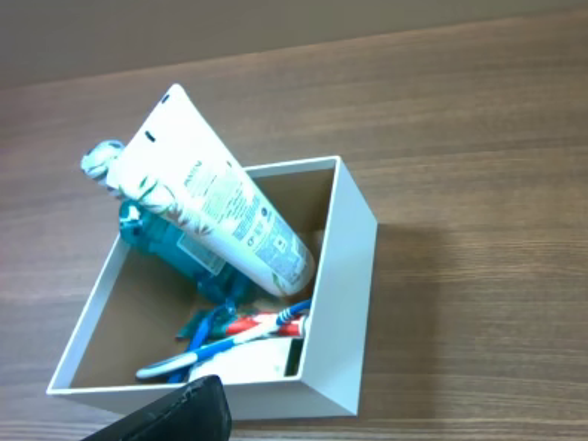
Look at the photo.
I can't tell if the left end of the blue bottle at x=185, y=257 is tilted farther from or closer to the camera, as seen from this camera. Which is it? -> Closer to the camera
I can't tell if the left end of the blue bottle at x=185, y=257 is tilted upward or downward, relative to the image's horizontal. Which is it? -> Upward
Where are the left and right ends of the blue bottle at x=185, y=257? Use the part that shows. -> x=114, y=210 and x=248, y=298
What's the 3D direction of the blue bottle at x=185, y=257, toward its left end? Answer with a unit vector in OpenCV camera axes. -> x=-0.49, y=-0.52, z=-0.70
